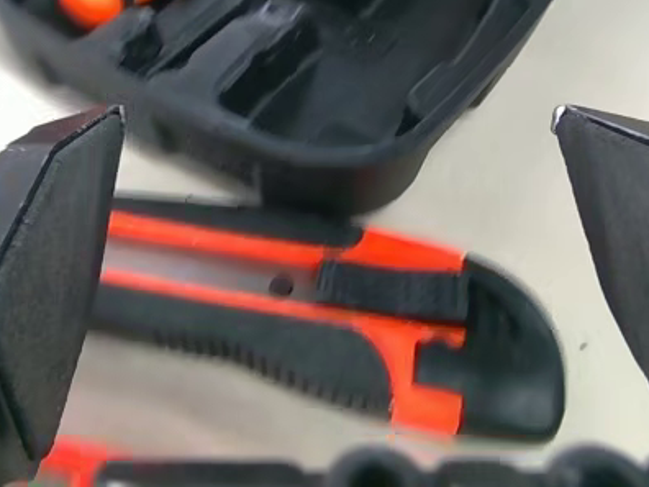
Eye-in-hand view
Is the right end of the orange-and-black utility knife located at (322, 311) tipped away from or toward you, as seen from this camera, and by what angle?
toward by 8 deg
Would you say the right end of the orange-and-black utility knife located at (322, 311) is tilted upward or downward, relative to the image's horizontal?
down
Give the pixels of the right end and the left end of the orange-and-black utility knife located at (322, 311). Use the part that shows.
(568, 382) and (97, 244)
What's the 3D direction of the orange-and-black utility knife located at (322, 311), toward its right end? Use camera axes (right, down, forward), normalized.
[0.96, 0.25, -0.14]
